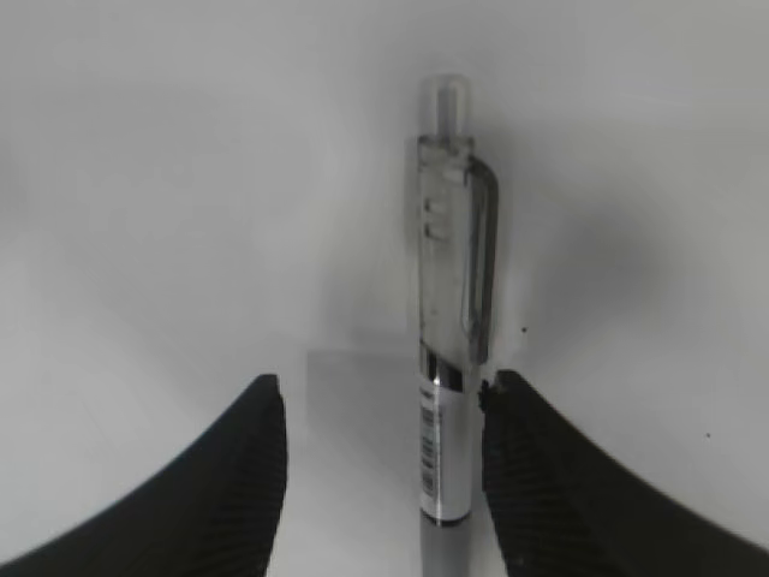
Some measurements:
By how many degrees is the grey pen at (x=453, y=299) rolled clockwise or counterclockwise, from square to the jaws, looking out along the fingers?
0°
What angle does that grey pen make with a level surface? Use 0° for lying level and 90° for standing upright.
2°
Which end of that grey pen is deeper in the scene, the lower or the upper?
the lower end
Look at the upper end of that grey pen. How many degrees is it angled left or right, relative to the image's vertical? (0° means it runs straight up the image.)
right by 2°
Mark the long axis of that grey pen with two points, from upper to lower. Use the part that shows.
(x=463, y=76) and (x=445, y=533)
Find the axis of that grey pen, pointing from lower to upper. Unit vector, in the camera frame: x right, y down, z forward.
[0.01, -0.95, -0.30]
